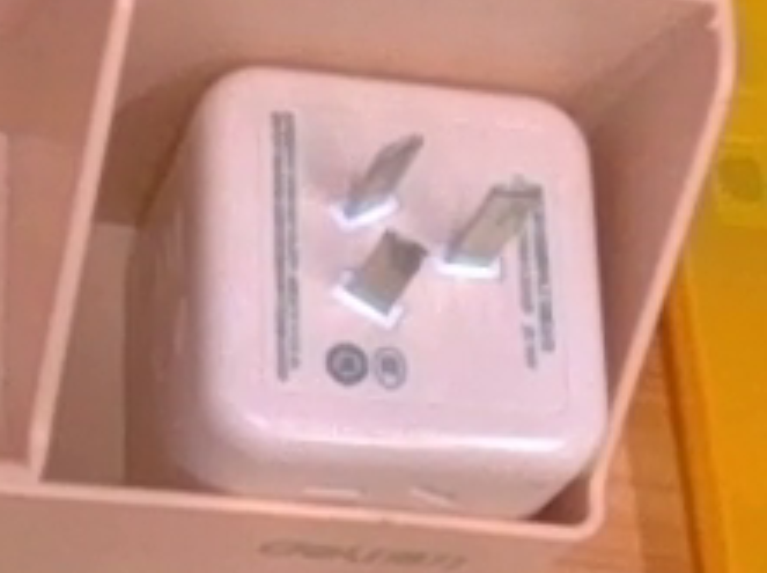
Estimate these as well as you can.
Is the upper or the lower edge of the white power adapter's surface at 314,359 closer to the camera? Lower
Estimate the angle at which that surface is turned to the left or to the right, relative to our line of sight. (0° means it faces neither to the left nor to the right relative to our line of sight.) Right by 15°
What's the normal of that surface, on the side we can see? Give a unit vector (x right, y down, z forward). x=0.28, y=-0.35, z=-0.89
